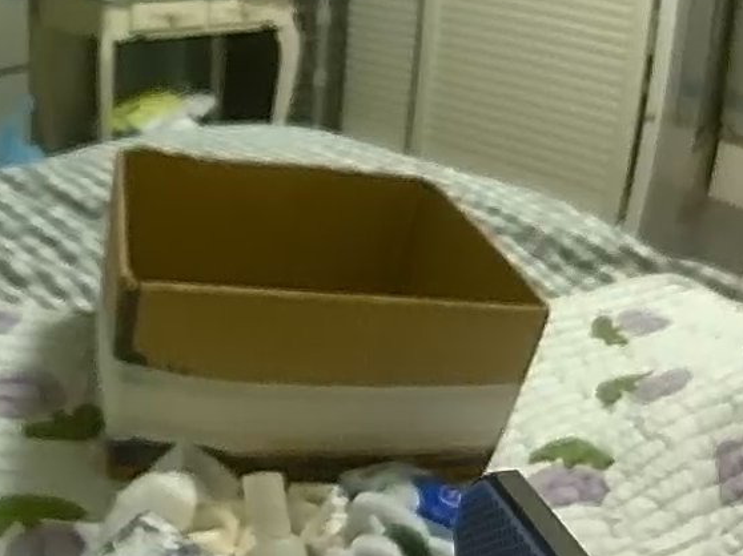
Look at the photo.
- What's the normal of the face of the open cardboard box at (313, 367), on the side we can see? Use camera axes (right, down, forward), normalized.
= (0.33, 0.43, -0.84)
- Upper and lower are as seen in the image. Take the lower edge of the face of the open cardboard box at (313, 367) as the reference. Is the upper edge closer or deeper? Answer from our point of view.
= Closer
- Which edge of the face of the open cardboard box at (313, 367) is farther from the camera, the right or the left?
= Right
